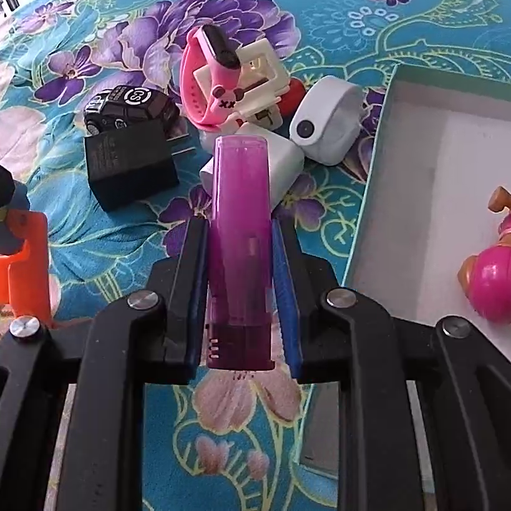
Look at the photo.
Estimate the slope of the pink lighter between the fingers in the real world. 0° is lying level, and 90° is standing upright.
13°
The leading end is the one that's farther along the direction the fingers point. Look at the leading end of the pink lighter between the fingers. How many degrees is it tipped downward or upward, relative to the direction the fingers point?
Upward by 45°
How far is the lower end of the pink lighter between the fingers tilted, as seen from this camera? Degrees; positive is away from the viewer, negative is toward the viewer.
-12
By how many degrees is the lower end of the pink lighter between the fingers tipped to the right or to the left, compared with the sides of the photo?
To the left by 1°
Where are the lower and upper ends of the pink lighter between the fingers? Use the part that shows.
(239, 370) and (241, 135)
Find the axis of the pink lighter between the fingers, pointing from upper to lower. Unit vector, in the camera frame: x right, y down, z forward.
(0.01, 0.98, -0.19)
